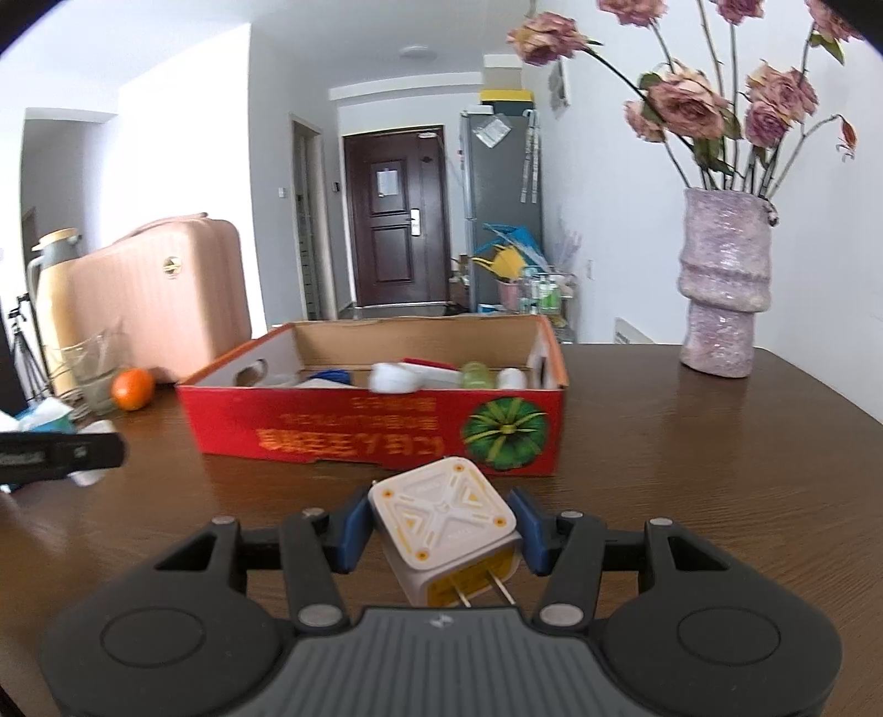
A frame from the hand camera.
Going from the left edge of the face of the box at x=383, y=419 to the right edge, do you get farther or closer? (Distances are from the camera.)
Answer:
closer
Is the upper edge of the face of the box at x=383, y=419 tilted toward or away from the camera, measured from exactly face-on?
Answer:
toward
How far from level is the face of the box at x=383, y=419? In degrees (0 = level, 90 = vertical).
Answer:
87°
